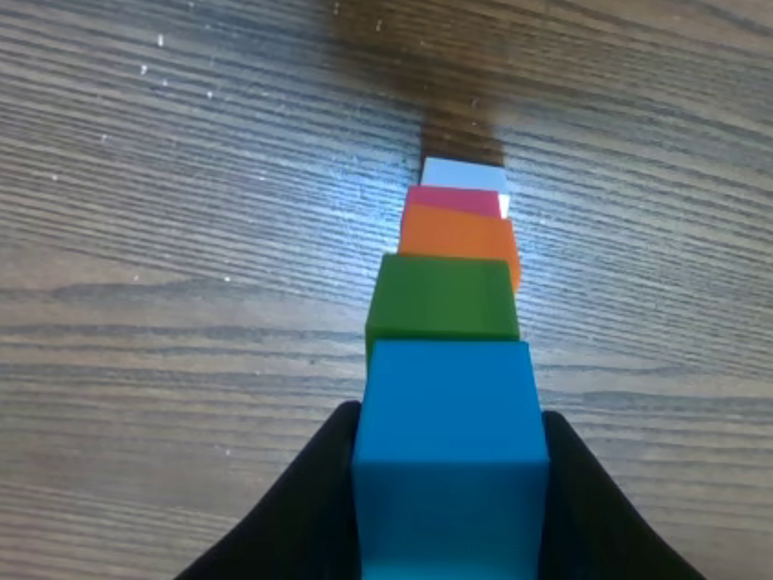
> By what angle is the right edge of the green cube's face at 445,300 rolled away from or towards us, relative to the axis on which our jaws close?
0°
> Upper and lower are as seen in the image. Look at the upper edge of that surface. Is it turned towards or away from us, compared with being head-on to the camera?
Away from us
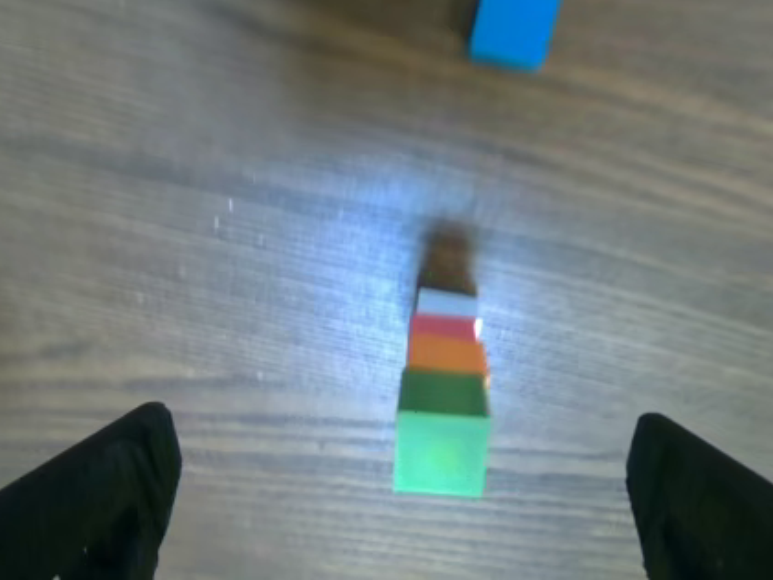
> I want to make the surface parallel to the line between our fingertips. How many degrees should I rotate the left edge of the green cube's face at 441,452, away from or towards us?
Turn it towards us by 2°
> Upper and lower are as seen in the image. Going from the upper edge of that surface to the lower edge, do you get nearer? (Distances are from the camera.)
Nope
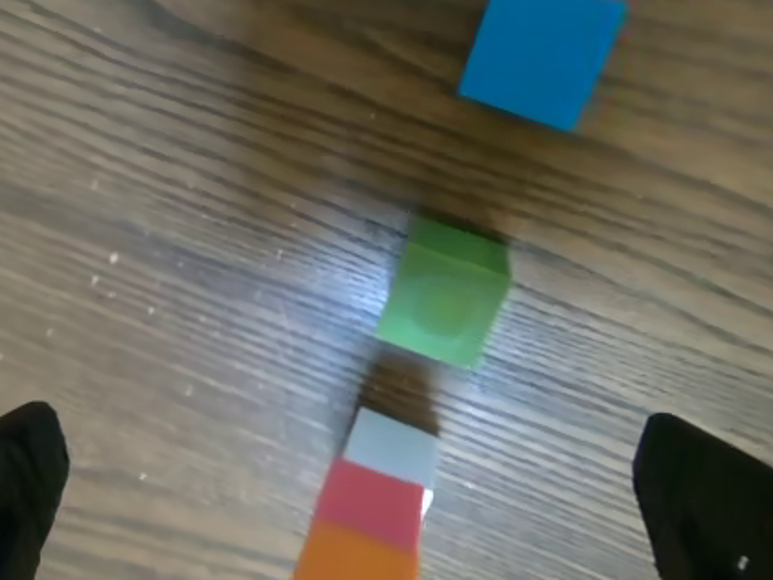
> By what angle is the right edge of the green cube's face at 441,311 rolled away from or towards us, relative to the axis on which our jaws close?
Towards us by 10°
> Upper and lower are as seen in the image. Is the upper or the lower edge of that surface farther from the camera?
The lower edge
